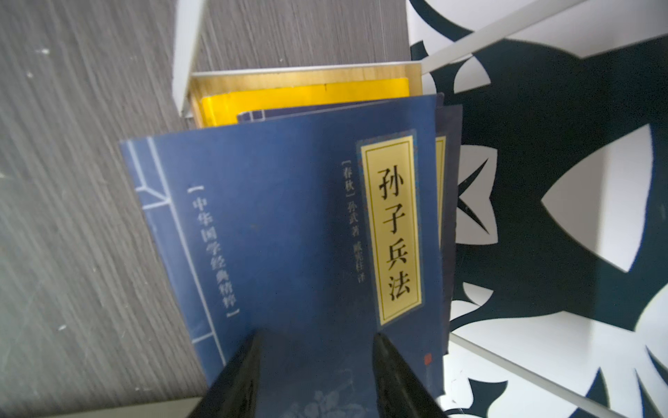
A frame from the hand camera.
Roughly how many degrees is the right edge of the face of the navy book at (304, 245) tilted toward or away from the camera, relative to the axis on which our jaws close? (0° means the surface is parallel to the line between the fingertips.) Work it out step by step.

Normal (right, down, forward): x=0.49, y=0.12, z=-0.86
Line between the fingertips: x=1.00, y=0.00, z=0.07
Result: away by 25 degrees

